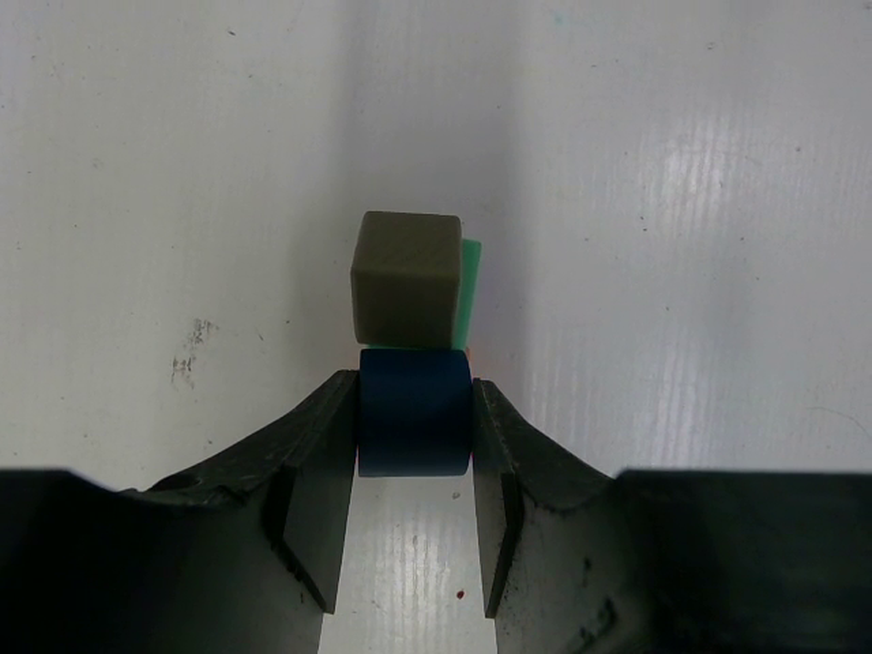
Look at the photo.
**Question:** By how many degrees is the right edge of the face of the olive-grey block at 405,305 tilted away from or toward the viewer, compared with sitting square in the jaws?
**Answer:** 4 degrees toward the viewer

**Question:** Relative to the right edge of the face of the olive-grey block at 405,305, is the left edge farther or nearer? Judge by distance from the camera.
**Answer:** farther

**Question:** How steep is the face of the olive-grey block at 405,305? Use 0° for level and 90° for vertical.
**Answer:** 39 degrees

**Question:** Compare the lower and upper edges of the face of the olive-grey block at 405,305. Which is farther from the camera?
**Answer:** the lower edge

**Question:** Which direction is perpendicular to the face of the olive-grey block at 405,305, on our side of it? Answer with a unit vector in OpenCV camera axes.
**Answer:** x=-0.09, y=0.63, z=-0.77

